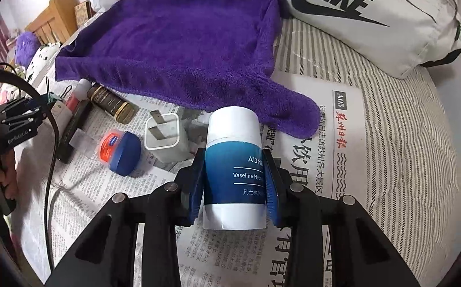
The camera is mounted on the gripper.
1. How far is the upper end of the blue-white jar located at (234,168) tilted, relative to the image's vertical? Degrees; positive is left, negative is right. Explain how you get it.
Ends: upper (234,106); lower (234,229)
Result: 0
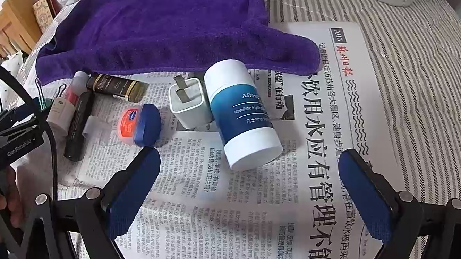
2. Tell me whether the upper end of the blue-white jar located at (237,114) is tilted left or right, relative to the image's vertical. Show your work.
Ends: upper (217,62); lower (258,166)
Result: Left.
